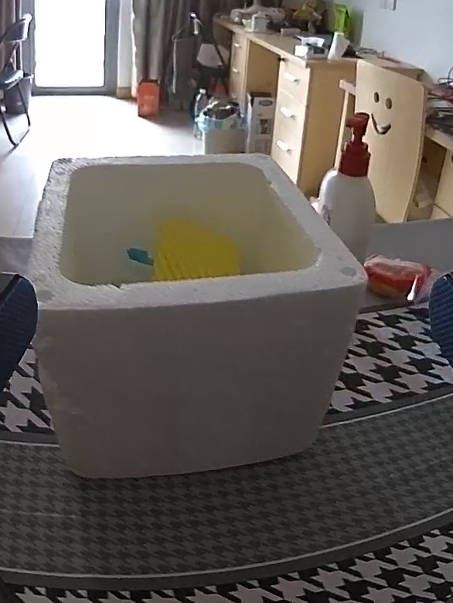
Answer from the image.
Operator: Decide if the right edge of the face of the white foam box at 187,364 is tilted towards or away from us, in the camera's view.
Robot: away
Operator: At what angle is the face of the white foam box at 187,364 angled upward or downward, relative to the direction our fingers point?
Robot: down by 5°
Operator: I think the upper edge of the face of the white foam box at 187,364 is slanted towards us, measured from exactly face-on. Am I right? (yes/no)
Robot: yes
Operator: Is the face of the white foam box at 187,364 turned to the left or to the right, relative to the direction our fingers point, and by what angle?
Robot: right by 14°
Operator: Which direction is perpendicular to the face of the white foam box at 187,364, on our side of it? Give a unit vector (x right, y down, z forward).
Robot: x=0.24, y=0.63, z=-0.74
